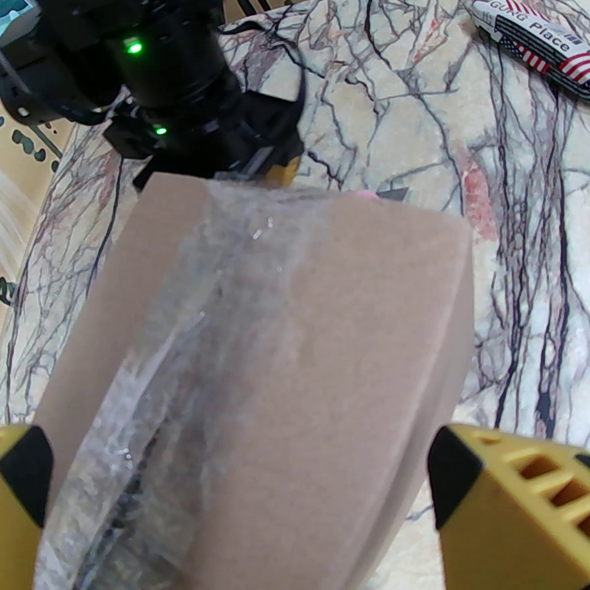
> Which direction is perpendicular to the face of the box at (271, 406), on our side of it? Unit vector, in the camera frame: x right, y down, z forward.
x=-0.32, y=-0.31, z=-0.89
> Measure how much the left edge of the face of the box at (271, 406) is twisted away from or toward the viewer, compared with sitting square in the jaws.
28° away
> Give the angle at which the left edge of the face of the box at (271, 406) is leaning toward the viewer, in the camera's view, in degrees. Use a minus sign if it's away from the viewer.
-21
